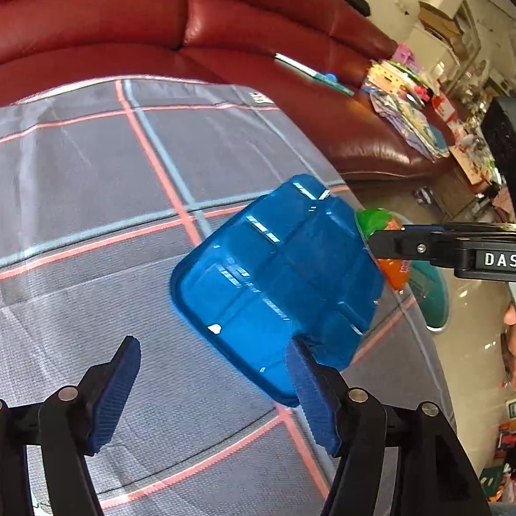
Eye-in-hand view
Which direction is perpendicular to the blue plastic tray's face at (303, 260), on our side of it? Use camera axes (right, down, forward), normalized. x=0.38, y=-0.45, z=-0.81
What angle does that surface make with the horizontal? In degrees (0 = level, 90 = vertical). 4 degrees
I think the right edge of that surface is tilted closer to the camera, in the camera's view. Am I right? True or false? False
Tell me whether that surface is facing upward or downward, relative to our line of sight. Upward
